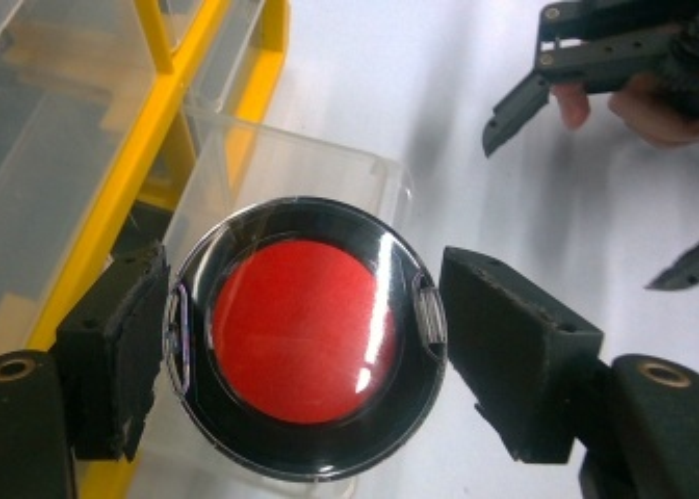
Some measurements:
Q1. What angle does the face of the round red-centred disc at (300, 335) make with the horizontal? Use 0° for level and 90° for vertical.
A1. 6°

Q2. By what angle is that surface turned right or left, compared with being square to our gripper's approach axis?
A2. 0°

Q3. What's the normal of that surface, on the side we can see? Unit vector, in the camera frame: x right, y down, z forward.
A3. [0.18, -0.30, -0.94]

